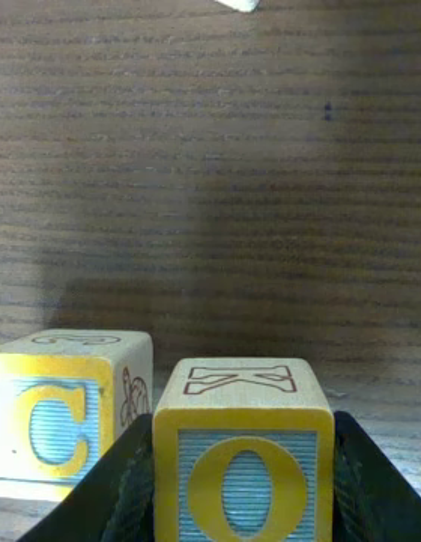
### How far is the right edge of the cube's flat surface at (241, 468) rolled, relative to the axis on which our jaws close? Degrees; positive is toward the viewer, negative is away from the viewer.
0

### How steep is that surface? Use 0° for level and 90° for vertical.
7 degrees

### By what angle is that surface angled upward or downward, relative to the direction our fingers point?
up by 28 degrees

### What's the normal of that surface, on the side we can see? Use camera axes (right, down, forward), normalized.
x=-0.04, y=-0.03, z=-1.00

